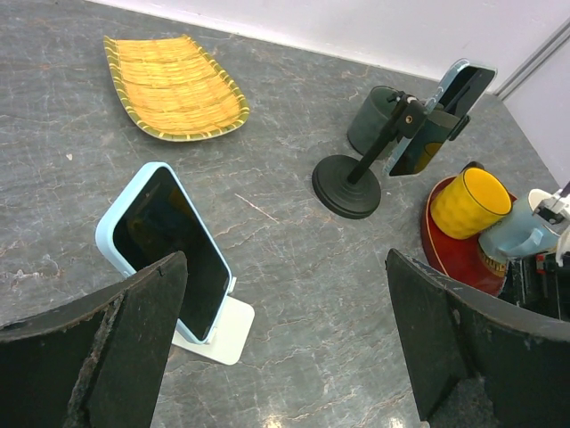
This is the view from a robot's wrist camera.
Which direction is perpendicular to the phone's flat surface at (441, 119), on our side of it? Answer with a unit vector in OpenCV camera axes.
x=0.44, y=0.72, z=-0.54
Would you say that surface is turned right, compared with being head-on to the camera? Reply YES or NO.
YES
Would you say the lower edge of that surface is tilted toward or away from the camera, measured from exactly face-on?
away from the camera
